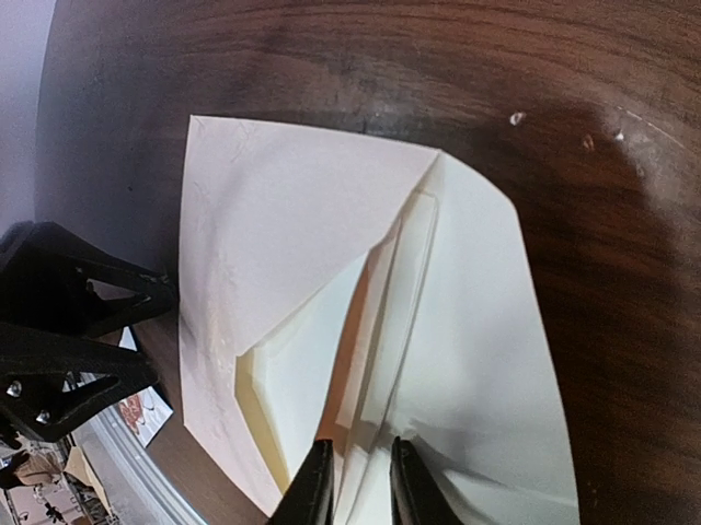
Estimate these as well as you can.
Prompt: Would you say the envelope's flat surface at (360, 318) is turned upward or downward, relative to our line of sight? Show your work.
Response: Normal (right, down, forward): [-0.59, 0.15, -0.80]
Result: Down

